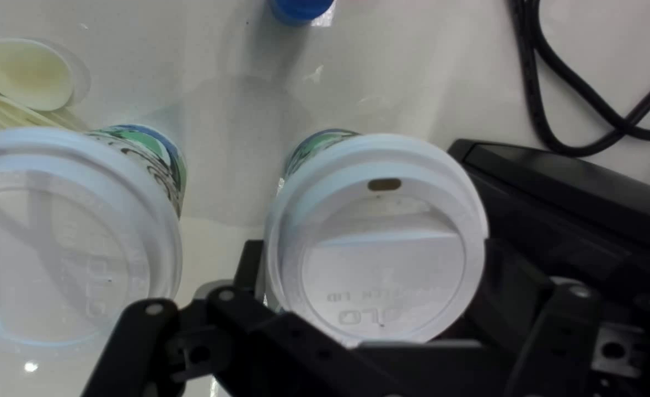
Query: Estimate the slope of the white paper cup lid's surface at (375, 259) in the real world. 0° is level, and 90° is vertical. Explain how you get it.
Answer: Normal (right, down, forward): (0.10, 0.35, -0.93)
Up: (0.15, 0.35, -0.92)
Result: 3 degrees
